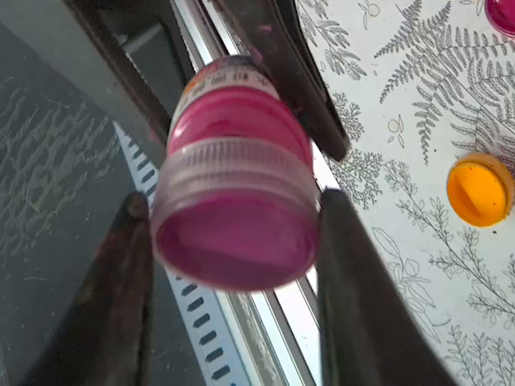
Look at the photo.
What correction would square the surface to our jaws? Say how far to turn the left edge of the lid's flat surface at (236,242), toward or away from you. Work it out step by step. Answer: Normal (right, down, forward): (0.02, 0.72, -0.70)
Line between the fingertips: (1.00, 0.00, 0.05)
Result: Turn it toward me by 1°
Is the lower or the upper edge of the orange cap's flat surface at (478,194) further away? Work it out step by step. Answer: Normal (right, down, forward): (-0.70, 0.40, -0.60)
Result: Lower
